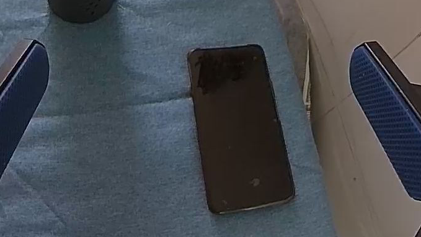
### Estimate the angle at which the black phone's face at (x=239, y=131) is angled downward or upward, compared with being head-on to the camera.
14° upward

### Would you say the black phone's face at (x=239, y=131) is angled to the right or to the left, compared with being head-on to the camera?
to the right

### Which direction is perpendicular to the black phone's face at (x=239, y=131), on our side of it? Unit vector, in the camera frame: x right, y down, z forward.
[0.14, -0.28, -0.95]

